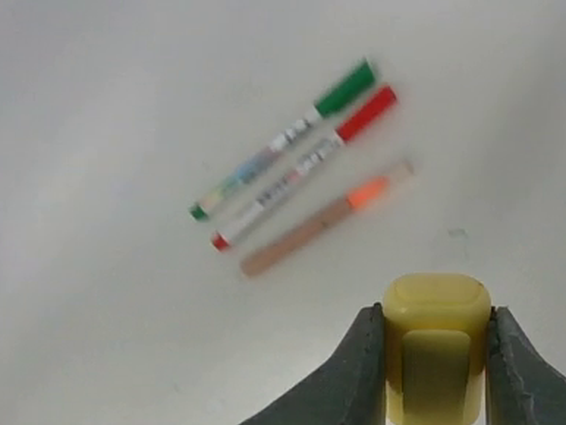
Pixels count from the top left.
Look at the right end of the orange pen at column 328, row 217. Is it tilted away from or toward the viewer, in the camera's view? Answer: toward
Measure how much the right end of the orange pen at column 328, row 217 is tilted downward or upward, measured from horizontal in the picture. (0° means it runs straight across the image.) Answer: up by 33 degrees
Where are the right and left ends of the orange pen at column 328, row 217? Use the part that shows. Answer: column 410, row 164 and column 243, row 272
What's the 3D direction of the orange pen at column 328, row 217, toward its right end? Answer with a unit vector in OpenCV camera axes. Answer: x=0.81, y=-0.54, z=-0.23
